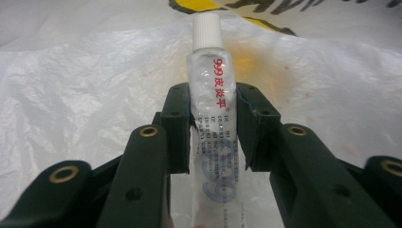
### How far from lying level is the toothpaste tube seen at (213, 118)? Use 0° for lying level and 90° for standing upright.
38°

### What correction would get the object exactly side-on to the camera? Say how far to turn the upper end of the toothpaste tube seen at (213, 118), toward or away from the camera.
Turn it 4° away from the camera

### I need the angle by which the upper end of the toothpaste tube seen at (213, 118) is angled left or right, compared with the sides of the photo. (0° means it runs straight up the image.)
3° left

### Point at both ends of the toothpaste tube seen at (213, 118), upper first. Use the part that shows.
(208, 13) and (218, 227)

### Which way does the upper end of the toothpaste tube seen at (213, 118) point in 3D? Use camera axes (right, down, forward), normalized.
(-0.05, -1.00, -0.03)

